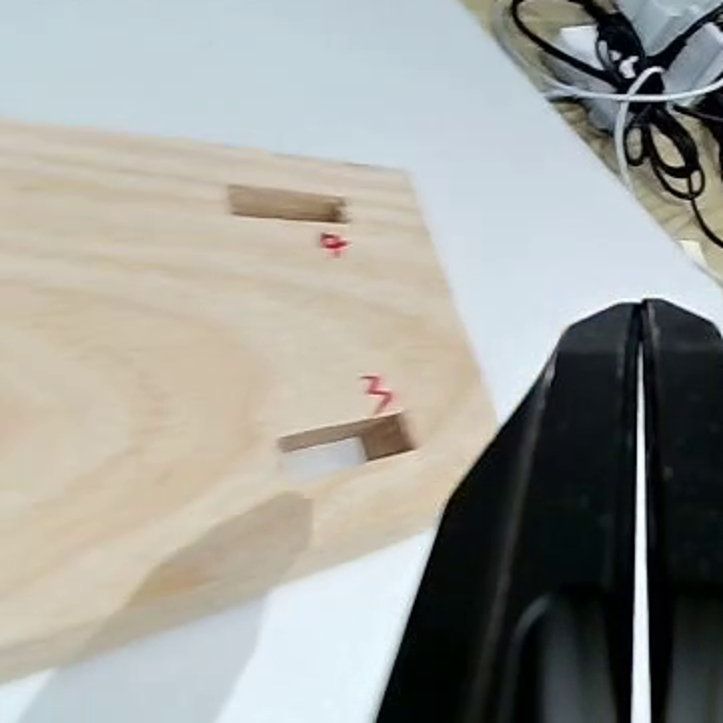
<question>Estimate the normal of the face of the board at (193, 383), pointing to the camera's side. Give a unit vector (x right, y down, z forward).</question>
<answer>[0.35, -0.47, -0.81]</answer>
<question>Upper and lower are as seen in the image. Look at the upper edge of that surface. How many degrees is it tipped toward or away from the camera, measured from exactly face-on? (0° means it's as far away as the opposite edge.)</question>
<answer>28° away from the camera</answer>
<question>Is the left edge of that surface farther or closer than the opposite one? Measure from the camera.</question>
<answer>closer</answer>
